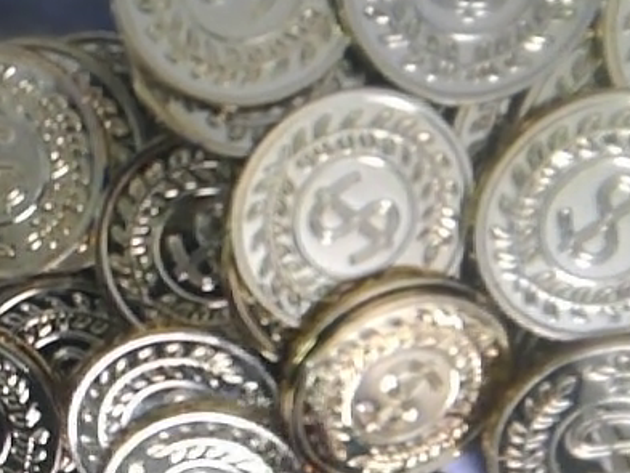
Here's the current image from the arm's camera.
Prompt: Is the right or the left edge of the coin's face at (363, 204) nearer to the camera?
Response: left

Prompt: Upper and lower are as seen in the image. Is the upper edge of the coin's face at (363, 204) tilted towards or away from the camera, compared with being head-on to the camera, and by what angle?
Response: 5 degrees towards

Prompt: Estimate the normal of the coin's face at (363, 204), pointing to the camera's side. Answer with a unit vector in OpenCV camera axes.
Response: [0.31, 0.11, -0.94]

